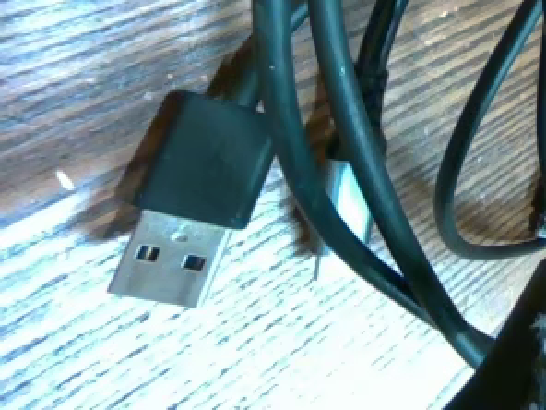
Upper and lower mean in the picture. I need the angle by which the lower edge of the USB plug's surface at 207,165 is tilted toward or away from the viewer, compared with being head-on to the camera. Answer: 8° away from the viewer
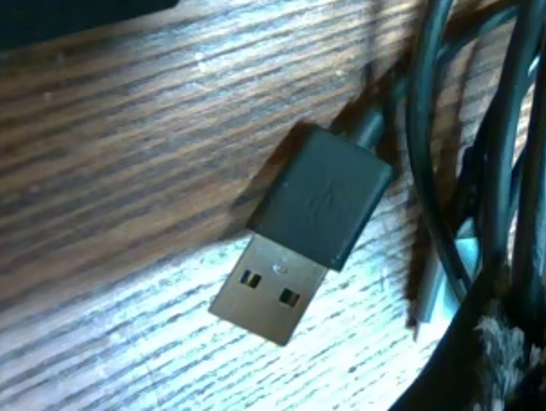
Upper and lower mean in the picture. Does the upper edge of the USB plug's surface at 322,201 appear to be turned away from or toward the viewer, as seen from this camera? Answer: toward the viewer
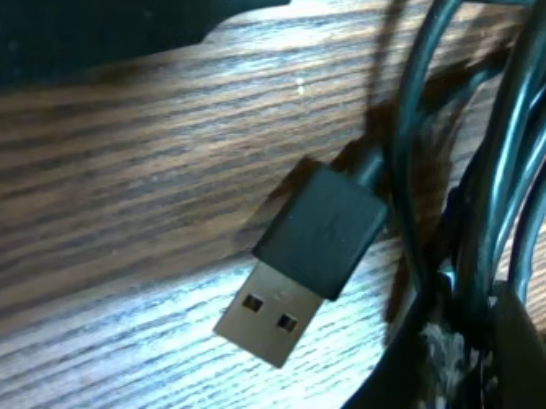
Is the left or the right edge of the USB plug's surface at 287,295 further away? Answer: the left edge
